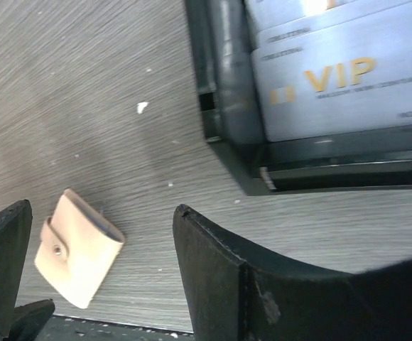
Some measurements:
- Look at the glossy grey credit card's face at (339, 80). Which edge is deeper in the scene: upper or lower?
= Lower
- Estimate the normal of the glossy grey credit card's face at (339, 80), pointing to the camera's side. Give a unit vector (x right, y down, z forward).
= [-0.31, 0.43, -0.85]
